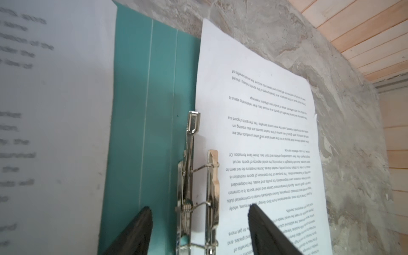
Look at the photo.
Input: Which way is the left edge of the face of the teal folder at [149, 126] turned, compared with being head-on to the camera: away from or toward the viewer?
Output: toward
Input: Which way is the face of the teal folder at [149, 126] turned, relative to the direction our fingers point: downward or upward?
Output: up
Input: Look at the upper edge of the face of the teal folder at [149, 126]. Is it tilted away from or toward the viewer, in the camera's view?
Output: away
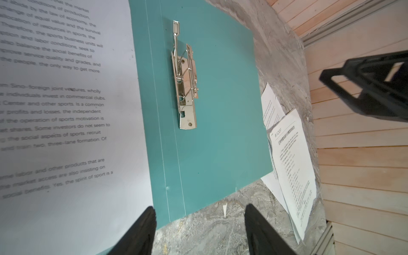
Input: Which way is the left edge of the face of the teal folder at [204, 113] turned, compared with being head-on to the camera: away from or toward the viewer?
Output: toward
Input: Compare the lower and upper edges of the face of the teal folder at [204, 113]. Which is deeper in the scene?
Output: upper
